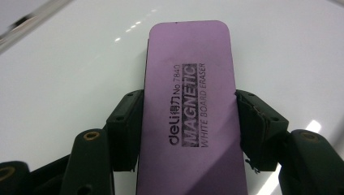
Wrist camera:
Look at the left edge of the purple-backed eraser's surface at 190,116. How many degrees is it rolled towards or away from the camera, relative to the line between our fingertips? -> away by 4°
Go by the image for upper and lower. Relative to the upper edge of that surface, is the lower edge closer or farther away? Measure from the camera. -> closer
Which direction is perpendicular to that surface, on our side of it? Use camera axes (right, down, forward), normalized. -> [-0.07, -0.34, -0.94]
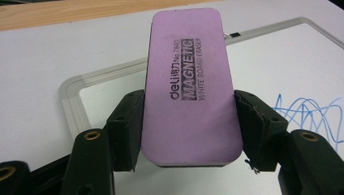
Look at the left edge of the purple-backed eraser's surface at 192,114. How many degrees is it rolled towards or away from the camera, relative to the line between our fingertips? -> towards by 2°
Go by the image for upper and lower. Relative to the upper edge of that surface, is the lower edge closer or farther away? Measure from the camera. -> closer
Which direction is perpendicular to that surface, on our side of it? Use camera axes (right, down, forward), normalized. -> [0.04, -0.36, -0.93]
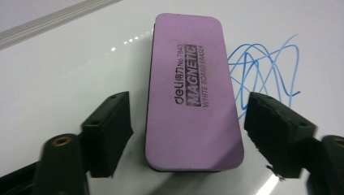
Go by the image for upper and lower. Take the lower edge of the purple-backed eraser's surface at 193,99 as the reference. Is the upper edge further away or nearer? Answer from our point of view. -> further away
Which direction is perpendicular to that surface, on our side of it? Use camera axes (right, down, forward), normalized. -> [0.10, -0.44, -0.89]
